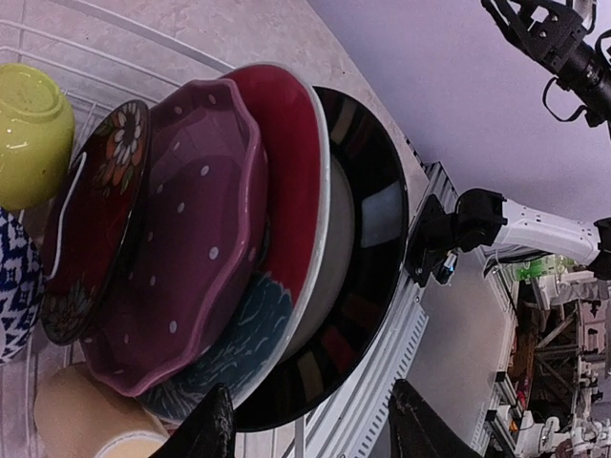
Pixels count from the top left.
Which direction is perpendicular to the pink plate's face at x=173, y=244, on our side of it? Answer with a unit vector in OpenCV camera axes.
[-0.53, -0.30, -0.79]
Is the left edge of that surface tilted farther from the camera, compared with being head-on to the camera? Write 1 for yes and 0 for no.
1
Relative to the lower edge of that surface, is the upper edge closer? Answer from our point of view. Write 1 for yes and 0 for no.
0
